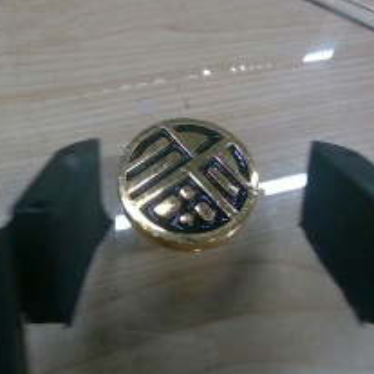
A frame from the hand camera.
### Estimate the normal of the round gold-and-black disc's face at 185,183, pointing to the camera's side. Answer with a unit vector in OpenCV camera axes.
[0.06, -0.40, -0.92]

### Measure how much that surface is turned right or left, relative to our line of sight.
right by 3°

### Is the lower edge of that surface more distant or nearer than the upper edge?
nearer

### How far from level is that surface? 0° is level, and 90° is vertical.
2°

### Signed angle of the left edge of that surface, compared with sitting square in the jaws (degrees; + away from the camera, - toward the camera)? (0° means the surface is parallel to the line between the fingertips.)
-1

